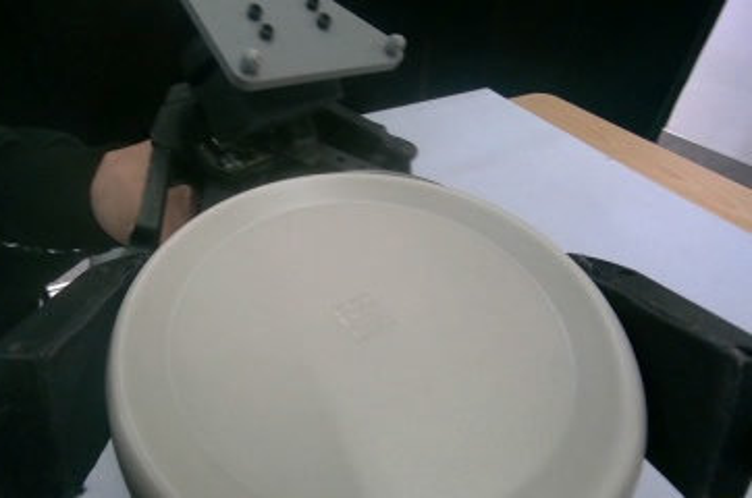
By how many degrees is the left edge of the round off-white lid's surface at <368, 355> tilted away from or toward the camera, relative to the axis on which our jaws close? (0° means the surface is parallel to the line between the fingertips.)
0 deg
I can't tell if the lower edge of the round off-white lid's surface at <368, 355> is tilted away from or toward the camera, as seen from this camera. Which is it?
toward
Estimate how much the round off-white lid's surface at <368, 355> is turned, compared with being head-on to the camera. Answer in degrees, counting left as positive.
-7
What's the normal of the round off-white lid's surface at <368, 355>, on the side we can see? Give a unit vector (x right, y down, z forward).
x=0.12, y=-0.67, z=-0.74
